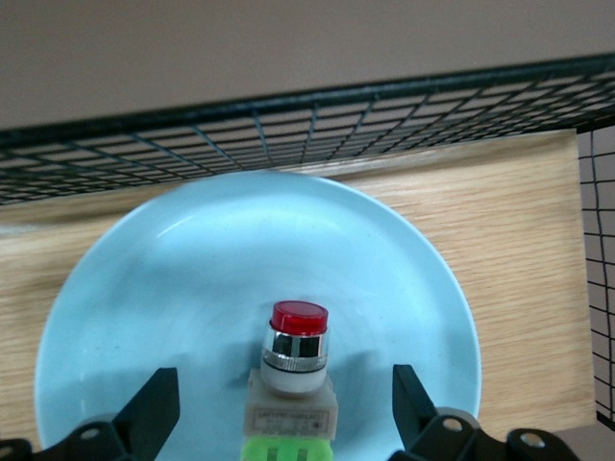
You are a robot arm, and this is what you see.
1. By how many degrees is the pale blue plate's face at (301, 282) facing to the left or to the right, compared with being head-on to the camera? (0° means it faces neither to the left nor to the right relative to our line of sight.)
right by 2 degrees
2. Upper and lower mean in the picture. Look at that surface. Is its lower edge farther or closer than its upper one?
farther
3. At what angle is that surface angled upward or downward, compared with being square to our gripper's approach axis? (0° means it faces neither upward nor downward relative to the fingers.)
0 degrees
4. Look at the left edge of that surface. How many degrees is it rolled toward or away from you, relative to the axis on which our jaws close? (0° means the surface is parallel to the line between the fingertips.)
toward by 4 degrees
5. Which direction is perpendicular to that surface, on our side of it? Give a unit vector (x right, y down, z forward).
(0.05, 0.08, -1.00)
